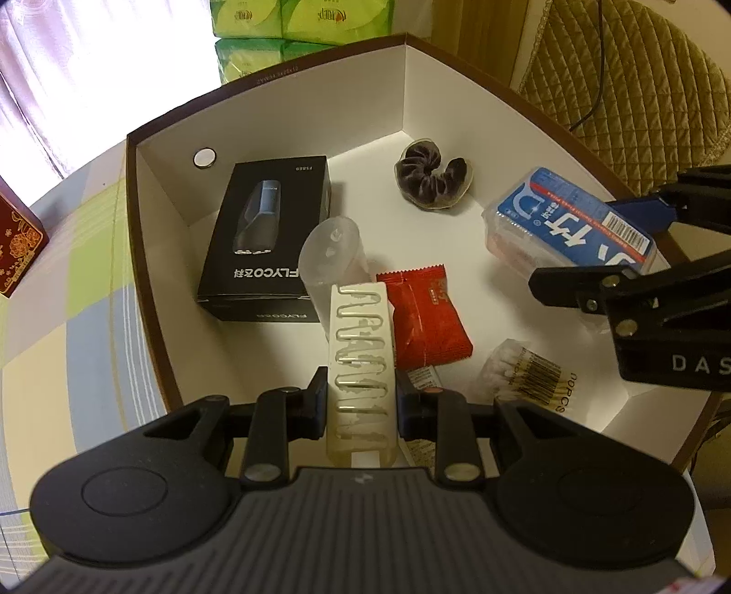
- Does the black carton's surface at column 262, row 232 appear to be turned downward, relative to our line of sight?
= No.
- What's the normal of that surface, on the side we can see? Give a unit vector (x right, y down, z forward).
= x=-0.01, y=-0.43, z=-0.90
